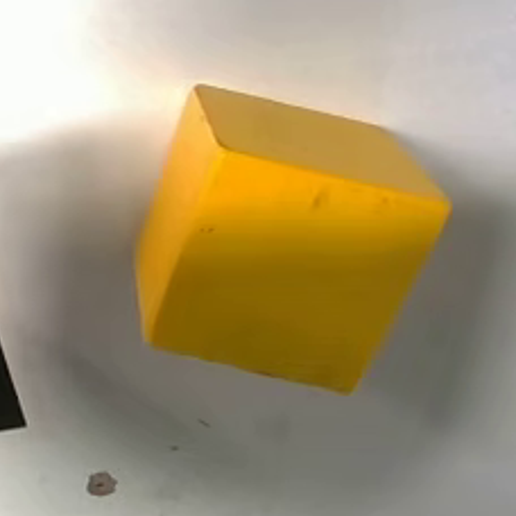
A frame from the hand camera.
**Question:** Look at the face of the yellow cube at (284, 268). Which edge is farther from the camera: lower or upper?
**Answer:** Lower.

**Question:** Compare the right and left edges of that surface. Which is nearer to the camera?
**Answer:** Left.

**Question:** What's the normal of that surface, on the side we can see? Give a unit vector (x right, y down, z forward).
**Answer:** [0.16, 0.44, -0.88]

